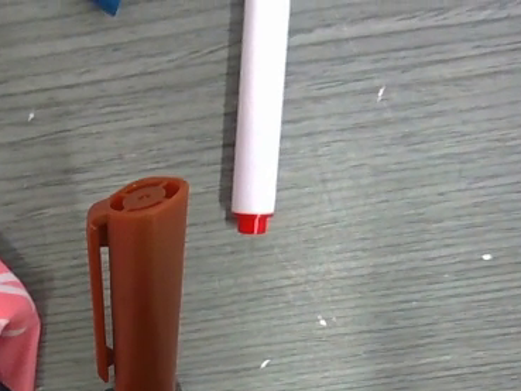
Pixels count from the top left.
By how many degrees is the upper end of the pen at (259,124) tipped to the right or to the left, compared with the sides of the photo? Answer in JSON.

{"direction": "right", "degrees": 5}

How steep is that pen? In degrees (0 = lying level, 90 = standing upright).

2°

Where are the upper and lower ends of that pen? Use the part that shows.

(269,0) and (250,233)

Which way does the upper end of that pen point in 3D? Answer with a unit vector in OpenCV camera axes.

x=0.06, y=-1.00, z=-0.07

